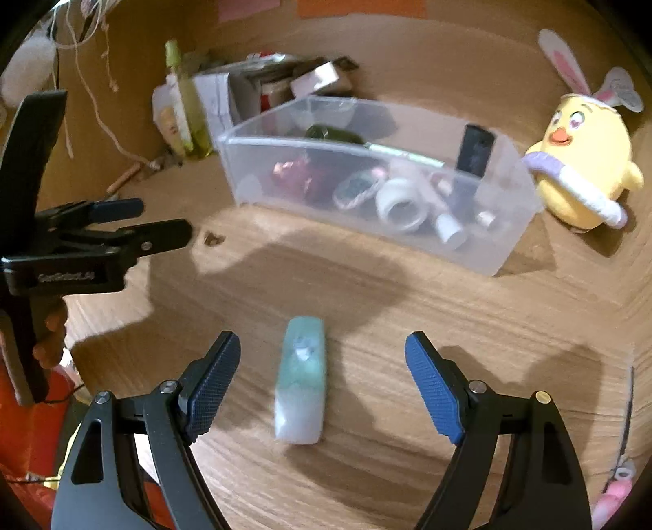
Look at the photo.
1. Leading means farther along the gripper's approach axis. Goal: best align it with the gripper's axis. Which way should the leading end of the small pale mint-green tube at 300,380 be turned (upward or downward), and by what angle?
Turn it 35° down
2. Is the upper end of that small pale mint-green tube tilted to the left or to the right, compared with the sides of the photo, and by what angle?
3° right
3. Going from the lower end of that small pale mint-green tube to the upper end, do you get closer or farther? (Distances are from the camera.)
Farther
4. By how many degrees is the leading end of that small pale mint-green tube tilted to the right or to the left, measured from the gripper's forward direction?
1° right
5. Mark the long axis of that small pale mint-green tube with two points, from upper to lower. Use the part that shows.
304,315 and 298,444
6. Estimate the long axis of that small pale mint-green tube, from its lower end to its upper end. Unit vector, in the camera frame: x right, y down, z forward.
(0.00, -0.74, 0.67)
